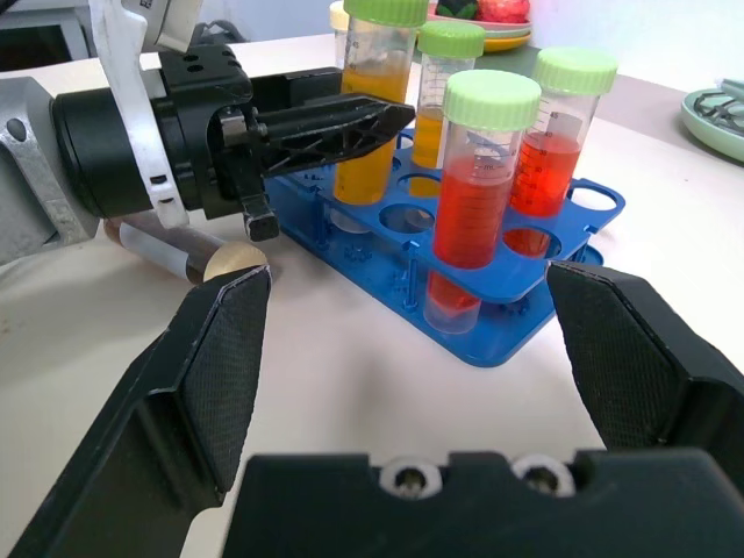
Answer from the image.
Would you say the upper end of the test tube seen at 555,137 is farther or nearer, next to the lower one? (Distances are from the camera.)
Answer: Nearer
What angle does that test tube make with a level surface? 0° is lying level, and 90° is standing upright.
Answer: 86 deg
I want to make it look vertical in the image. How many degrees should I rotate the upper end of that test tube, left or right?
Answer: Turn it 16 deg left
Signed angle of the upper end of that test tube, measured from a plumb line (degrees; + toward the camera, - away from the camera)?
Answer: 4
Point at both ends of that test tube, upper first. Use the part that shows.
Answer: 581,48 and 532,215
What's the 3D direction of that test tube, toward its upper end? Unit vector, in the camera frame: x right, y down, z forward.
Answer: [0.00, -0.73, -0.69]
